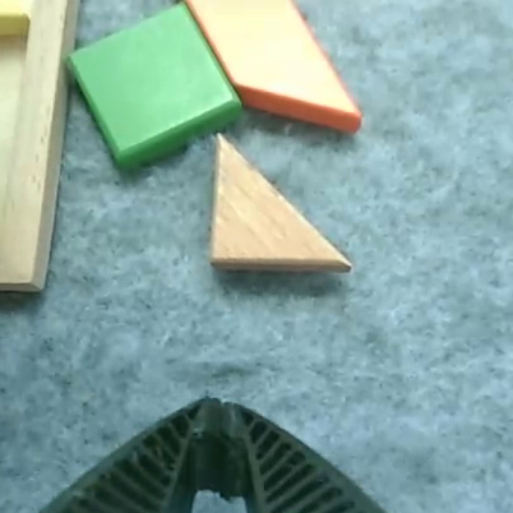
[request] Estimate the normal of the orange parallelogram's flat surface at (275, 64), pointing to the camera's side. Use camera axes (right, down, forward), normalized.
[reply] x=0.00, y=-0.32, z=-0.95
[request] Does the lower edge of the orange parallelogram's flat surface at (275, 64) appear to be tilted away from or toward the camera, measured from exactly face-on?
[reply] Toward
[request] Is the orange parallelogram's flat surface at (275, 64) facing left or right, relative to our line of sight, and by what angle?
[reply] 2 degrees right
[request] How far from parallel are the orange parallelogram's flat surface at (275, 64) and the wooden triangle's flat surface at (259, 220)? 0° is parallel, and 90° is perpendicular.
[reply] 2 degrees
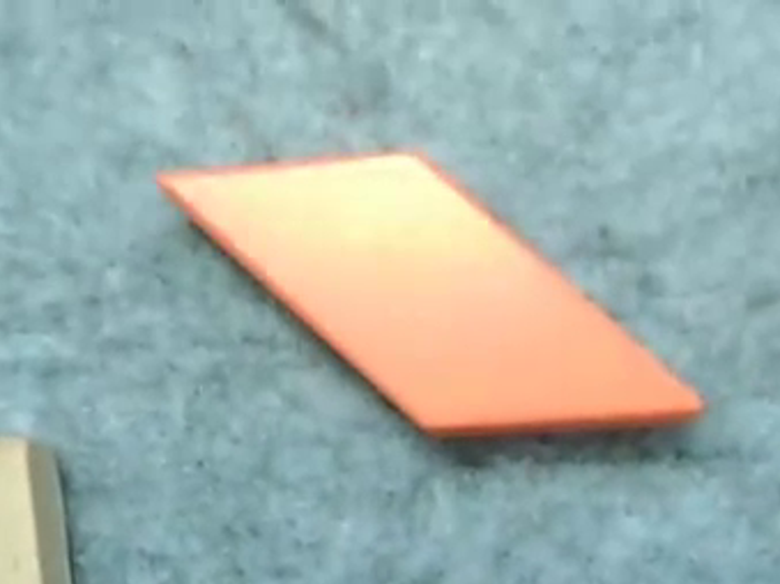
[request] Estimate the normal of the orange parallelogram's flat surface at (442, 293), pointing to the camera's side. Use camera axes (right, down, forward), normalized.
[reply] x=-0.16, y=-0.23, z=-0.96
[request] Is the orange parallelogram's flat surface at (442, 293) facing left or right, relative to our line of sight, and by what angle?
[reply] 6 degrees left
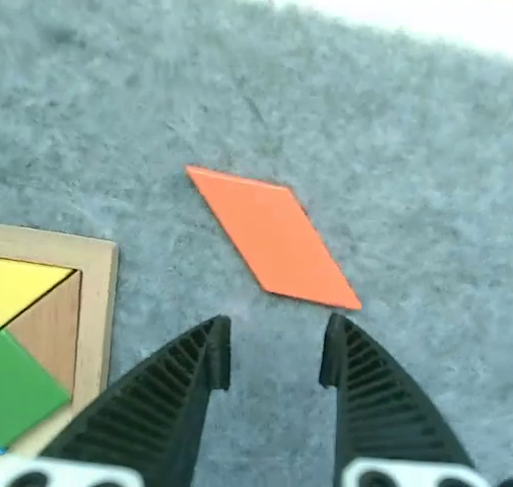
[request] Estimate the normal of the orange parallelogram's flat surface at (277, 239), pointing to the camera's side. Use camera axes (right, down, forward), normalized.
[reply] x=-0.01, y=0.19, z=-0.98
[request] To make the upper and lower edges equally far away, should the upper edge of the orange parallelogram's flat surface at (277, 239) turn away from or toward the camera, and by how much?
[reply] Turn it 11 degrees away from the camera
